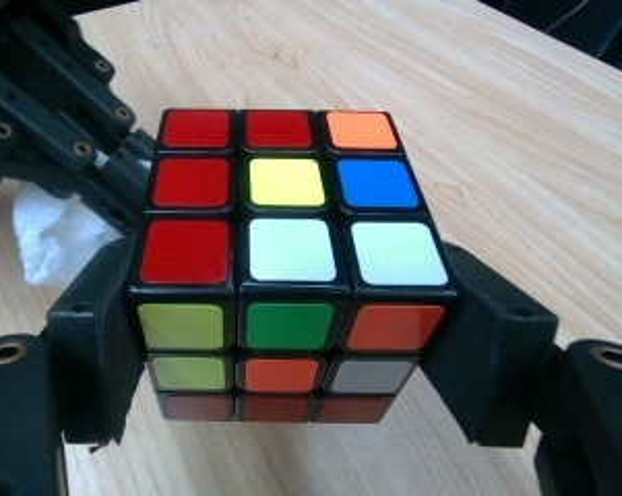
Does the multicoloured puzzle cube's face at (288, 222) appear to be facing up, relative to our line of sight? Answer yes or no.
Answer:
Yes.
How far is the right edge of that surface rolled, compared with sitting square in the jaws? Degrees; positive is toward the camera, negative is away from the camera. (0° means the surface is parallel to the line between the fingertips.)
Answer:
-1
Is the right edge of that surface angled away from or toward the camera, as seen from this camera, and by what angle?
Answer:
Away by 9 degrees.
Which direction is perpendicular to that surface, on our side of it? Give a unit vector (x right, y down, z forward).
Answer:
(0.15, -0.64, -0.75)
